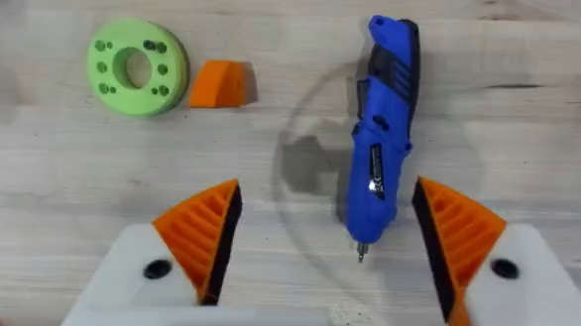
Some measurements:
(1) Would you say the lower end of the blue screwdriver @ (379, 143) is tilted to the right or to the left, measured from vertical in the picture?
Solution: Left.
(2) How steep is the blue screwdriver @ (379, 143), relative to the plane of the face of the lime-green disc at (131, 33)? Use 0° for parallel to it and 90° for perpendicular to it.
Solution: 3 deg.
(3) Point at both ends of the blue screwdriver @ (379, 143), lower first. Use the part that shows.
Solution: (359, 262) and (400, 17)
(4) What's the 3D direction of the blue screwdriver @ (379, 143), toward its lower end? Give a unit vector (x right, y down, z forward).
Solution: x=-0.13, y=0.98, z=0.14
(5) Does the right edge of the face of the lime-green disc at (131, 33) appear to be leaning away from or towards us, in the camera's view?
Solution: Towards.
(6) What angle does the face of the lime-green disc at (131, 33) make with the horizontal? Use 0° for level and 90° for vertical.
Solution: 0 deg.
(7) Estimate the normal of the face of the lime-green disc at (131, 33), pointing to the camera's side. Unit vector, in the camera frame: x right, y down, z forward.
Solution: x=-0.14, y=0.17, z=-0.98
